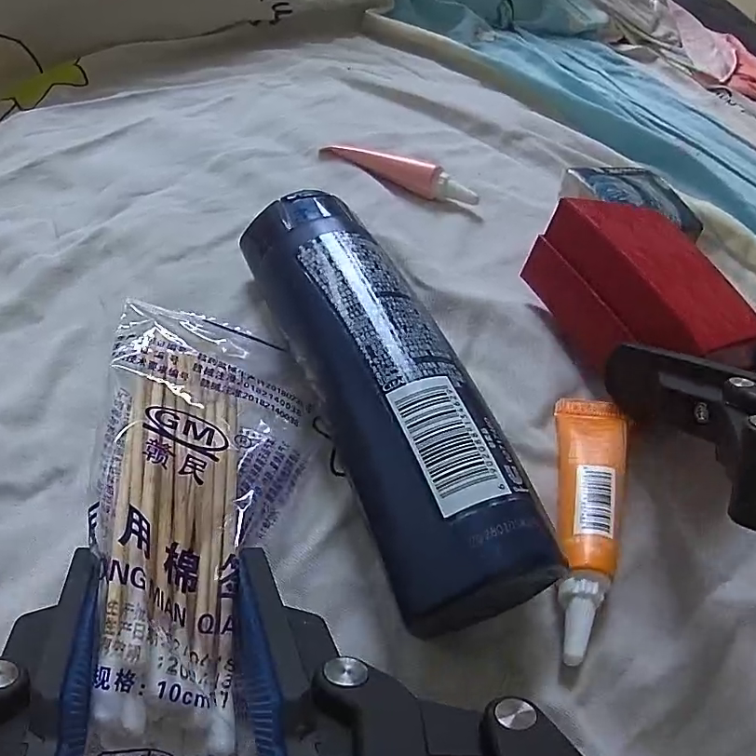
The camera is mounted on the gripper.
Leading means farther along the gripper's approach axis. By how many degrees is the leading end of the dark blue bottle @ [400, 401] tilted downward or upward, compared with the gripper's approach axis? 34° upward
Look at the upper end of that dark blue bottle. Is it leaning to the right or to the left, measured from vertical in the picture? to the left
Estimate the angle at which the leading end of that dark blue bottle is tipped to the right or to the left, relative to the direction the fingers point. 9° to the left
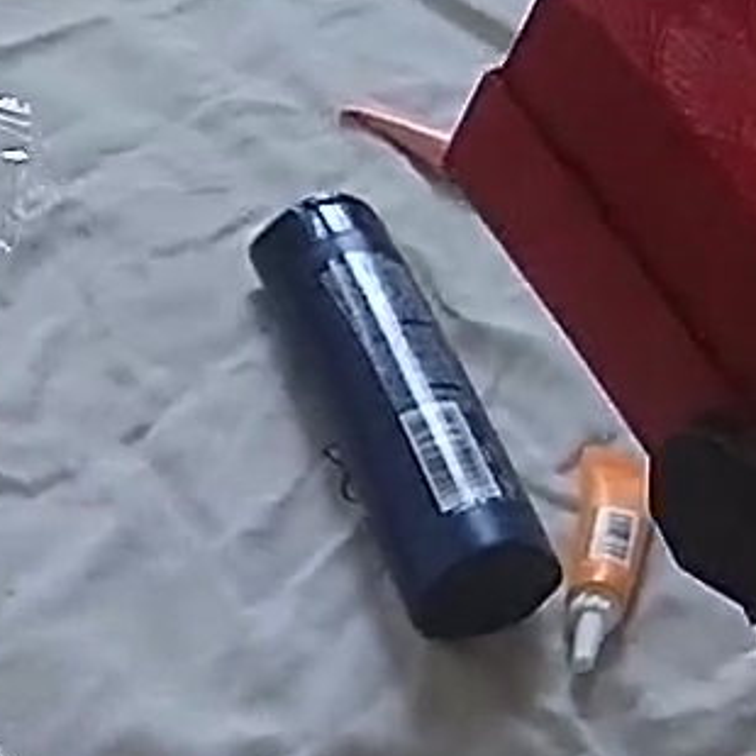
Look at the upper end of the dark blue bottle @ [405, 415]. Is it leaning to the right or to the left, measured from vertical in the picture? to the left
